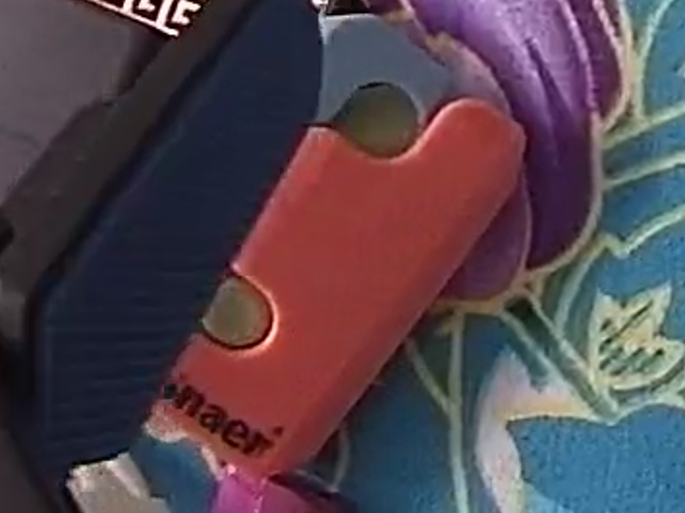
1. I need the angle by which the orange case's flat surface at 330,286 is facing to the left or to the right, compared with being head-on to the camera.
1 degree to the right
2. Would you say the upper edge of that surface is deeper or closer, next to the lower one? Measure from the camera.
Closer
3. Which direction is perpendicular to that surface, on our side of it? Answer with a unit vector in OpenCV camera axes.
(0.03, 0.16, -0.99)
